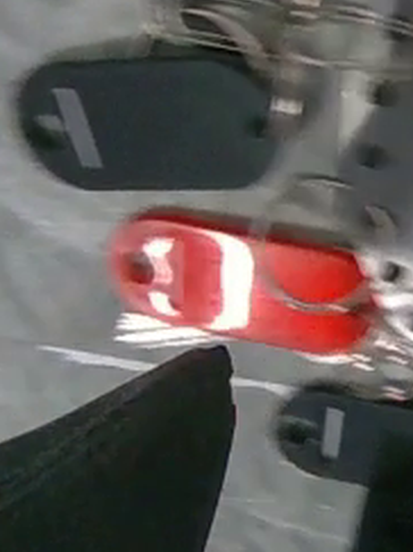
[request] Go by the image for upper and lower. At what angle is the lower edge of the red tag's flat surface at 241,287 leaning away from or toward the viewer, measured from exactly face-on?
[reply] 34 degrees away
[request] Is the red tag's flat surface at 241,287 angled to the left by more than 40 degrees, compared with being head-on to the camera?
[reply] no
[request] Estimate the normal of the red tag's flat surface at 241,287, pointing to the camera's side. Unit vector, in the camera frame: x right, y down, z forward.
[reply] (-0.31, 0.53, -0.79)
